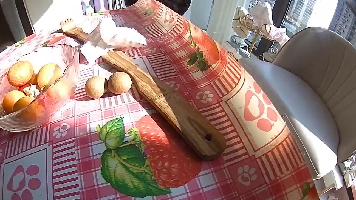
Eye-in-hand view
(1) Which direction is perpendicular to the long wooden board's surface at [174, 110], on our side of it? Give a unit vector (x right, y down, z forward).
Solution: [0.13, -0.71, -0.69]
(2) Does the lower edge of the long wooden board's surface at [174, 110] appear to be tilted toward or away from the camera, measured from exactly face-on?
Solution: toward the camera
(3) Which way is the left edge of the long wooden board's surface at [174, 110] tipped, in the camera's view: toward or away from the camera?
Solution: toward the camera
